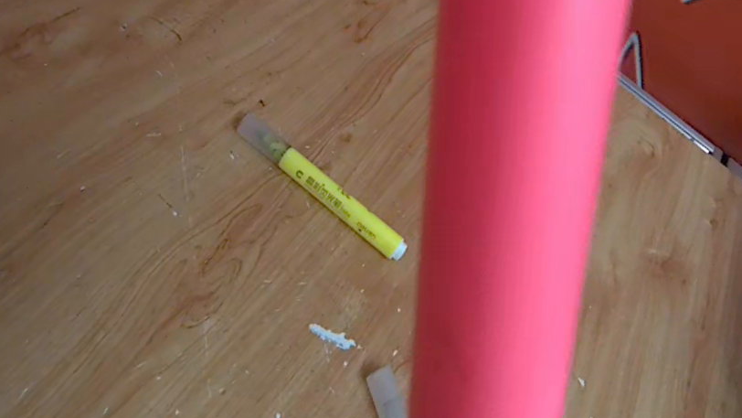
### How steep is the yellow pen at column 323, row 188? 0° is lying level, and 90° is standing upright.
2 deg.

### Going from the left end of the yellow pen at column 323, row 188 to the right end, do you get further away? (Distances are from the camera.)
No.

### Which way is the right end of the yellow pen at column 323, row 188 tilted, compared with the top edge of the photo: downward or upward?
Down.

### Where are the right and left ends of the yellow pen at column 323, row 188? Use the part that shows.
column 403, row 255 and column 241, row 120

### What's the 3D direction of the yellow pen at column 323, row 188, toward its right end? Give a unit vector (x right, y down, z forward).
[0.79, 0.61, -0.13]

